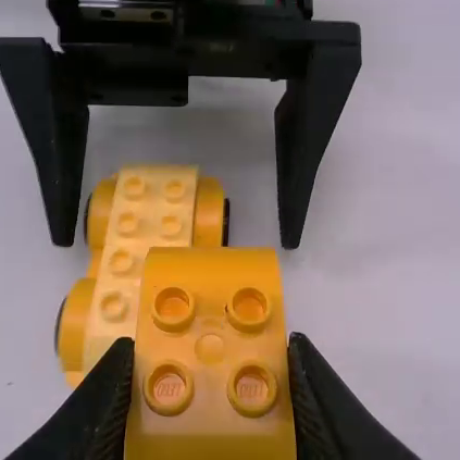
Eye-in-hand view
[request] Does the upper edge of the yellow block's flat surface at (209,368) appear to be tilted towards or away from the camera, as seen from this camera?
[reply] away
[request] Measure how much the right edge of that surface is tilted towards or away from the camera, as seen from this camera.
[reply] 1 degree away
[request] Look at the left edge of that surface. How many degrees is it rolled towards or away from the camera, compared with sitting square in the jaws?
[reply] 2 degrees towards
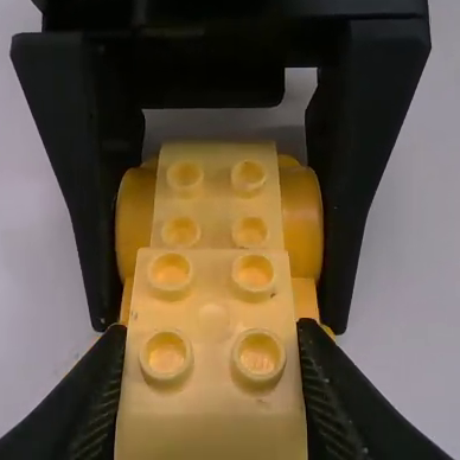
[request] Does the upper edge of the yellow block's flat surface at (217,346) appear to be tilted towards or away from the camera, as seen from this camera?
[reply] away
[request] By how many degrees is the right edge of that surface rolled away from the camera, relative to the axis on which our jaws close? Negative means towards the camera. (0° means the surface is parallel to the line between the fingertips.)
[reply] 0
